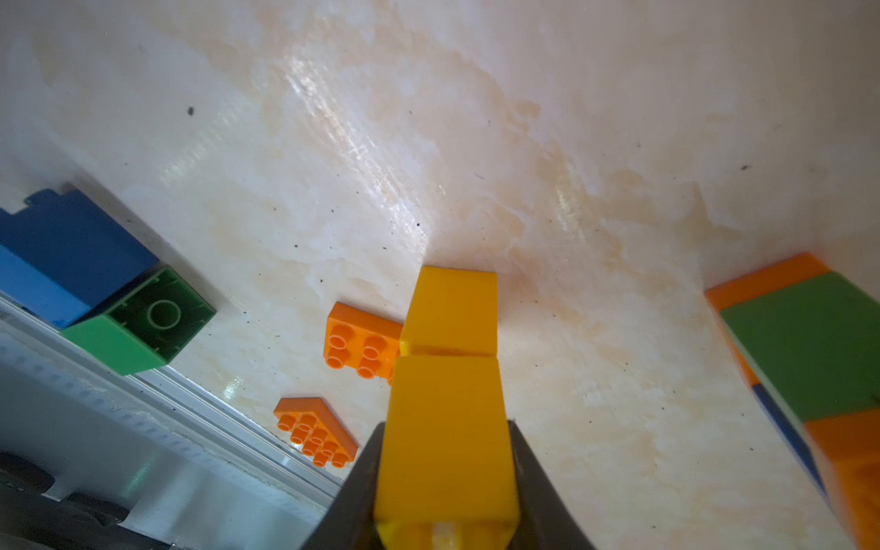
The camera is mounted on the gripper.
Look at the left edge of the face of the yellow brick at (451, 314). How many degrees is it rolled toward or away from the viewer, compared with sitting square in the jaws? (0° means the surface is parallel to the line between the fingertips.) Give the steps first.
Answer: Normal (right, down, forward): x=0.08, y=-0.75, z=-0.65
Line between the fingertips: x=1.00, y=0.01, z=-0.01
Result: toward the viewer by 5°
